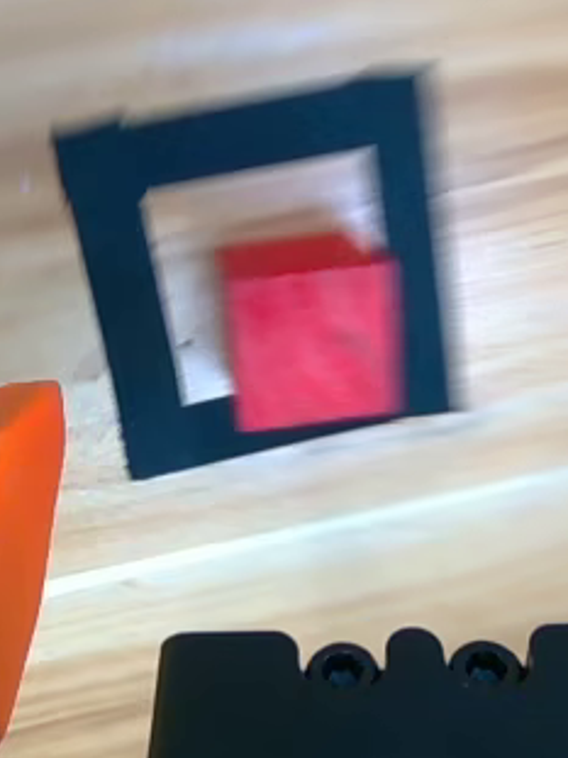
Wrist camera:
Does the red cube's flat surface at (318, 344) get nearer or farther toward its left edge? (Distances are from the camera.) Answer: nearer
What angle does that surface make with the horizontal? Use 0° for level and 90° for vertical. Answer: 1 degree
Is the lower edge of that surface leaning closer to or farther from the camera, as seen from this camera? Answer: farther
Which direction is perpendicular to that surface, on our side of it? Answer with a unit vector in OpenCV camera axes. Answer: (0.14, 0.35, -0.92)
